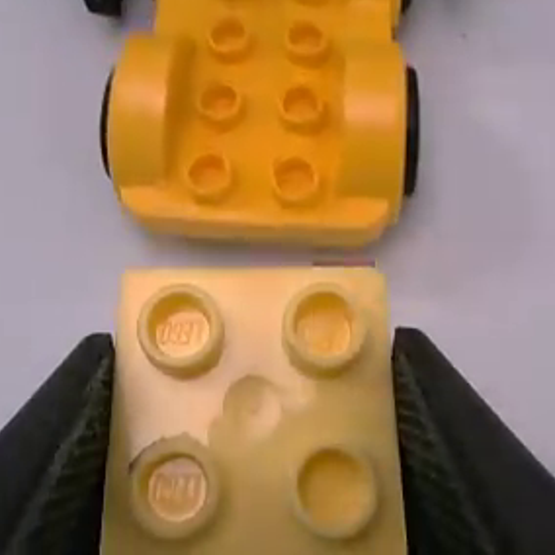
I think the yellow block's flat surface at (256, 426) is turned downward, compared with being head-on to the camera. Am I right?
No
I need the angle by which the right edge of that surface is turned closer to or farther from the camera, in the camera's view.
Closer by 2 degrees
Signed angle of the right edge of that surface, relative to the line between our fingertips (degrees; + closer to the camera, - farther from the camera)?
1
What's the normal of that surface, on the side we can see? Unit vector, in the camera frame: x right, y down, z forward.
[-0.01, -0.33, -0.95]
